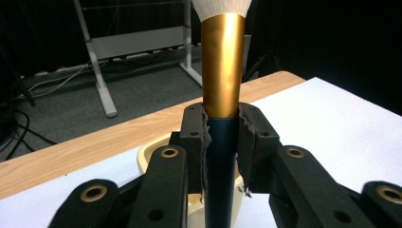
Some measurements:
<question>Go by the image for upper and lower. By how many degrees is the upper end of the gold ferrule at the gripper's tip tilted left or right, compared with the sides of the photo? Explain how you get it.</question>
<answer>Ends: upper [223, 13]; lower [221, 117]
Result: 1 degree right.</answer>
